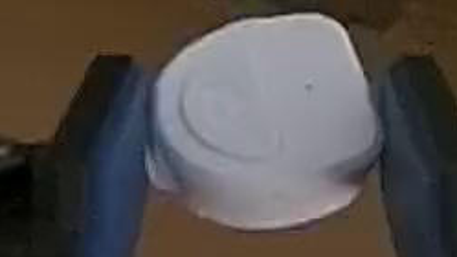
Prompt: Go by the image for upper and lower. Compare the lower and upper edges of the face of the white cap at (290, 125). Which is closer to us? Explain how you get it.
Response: Normal (right, down, forward): [0.06, -0.71, -0.70]
Result: lower

